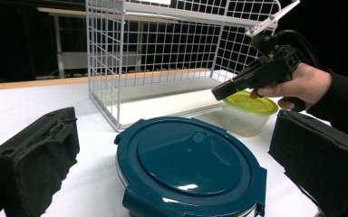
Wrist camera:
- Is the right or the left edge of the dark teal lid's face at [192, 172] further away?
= right
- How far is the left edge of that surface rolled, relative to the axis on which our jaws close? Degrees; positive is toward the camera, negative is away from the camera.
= 7
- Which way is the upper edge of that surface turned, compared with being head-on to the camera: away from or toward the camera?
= away
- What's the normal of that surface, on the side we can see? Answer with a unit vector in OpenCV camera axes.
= x=0.17, y=-0.87, z=-0.46
